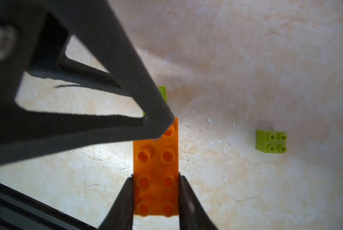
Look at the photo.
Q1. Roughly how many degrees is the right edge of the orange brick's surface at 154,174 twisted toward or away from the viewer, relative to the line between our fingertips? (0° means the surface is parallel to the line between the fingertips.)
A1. Away by 1°

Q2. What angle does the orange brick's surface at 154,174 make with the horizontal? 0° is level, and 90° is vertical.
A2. 5°

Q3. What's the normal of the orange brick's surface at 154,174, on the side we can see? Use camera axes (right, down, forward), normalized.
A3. (0.14, -0.06, -0.99)

